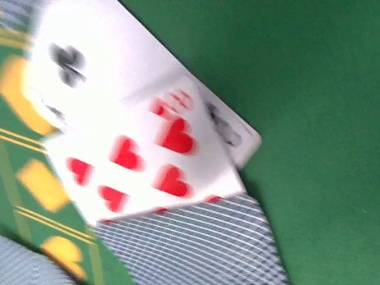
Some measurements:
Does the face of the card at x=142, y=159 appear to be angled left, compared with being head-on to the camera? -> Yes
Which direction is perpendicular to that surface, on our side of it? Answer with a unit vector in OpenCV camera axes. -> [-0.55, 0.29, -0.78]
